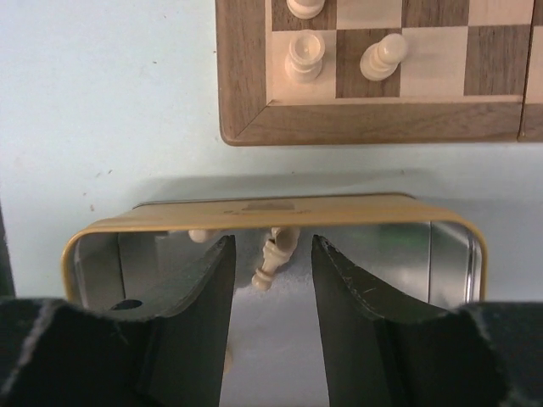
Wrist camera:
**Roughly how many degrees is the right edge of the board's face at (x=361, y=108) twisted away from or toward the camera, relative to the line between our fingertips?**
1° toward the camera

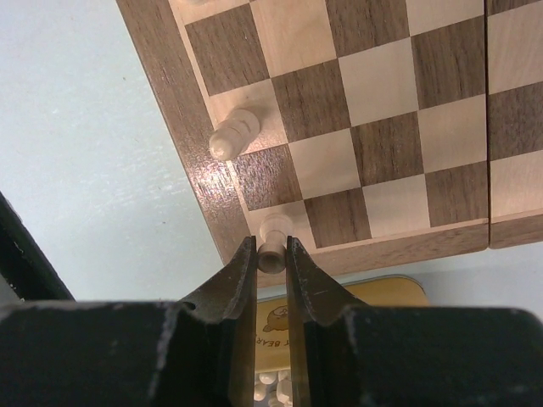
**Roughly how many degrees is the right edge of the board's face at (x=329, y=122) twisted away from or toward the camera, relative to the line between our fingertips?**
6° toward the camera

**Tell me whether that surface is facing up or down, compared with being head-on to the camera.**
down

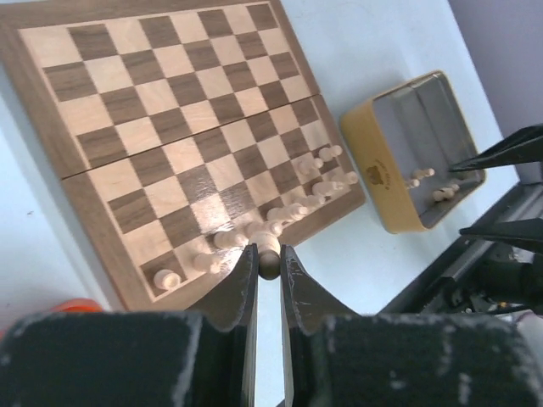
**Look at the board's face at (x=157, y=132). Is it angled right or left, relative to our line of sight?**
right

